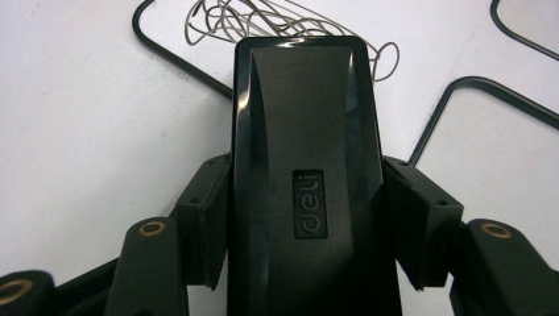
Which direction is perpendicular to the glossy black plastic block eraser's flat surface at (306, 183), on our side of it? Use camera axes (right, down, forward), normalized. (0.03, -0.30, -0.95)
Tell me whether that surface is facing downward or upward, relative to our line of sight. Up
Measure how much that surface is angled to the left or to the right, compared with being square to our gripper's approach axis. Right by 2°
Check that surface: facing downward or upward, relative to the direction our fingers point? Up
